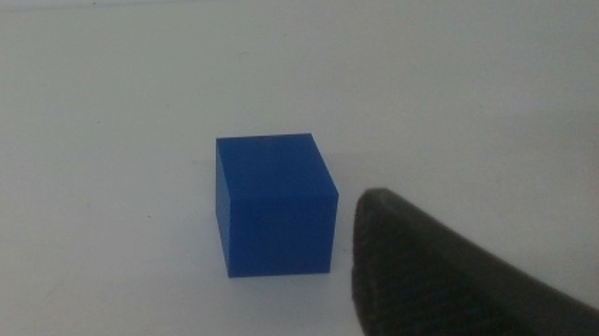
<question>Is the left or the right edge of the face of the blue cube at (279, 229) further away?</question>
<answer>The right edge</answer>
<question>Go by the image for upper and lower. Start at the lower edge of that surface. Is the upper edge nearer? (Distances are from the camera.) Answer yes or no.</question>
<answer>Yes</answer>
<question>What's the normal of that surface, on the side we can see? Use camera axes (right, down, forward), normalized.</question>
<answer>[0.19, 0.66, -0.73]</answer>
